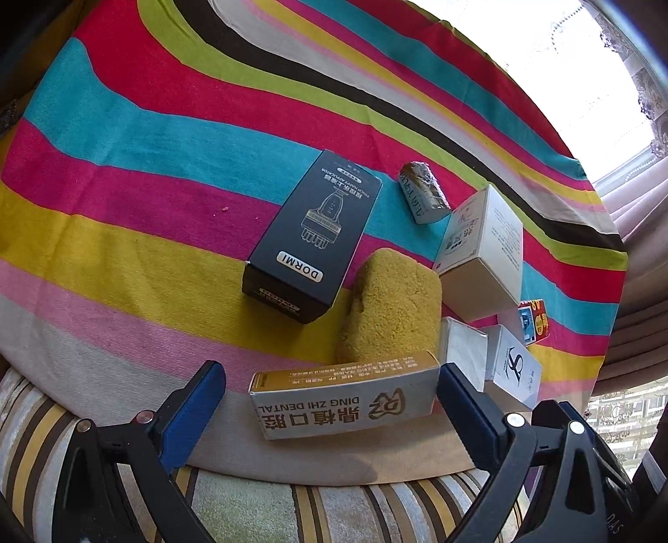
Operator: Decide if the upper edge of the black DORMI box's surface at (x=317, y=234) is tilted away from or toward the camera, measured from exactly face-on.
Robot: Away from the camera.
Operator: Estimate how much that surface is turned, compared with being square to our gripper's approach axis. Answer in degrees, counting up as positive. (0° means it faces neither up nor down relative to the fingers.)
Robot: 33
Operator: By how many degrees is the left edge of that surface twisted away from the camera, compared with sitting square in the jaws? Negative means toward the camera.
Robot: -20
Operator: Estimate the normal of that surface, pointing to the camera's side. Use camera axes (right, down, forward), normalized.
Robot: (0.37, -0.34, -0.87)
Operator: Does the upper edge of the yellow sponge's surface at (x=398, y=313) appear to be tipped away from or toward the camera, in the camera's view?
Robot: Away from the camera.
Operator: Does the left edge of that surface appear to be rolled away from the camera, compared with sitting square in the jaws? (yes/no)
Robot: No.
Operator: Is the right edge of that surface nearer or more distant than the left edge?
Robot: More distant.
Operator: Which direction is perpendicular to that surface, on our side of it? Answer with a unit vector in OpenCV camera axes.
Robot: (0.36, -0.36, -0.86)
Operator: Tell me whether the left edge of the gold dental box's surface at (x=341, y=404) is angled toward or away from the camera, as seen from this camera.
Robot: Toward the camera.
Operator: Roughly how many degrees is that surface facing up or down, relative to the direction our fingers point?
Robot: Down by 1 deg.
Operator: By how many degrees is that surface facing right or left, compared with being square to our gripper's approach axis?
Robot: Right by 4 deg.
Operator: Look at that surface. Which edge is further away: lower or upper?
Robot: The lower edge.
